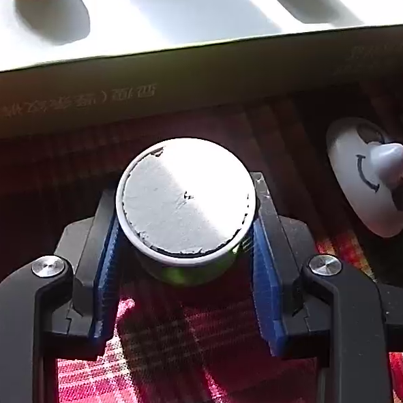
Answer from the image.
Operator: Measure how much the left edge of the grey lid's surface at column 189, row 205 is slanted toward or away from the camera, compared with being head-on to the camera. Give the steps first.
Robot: Normal (right, down, forward): x=0.07, y=-0.38, z=-0.92
Result: 3° toward the camera
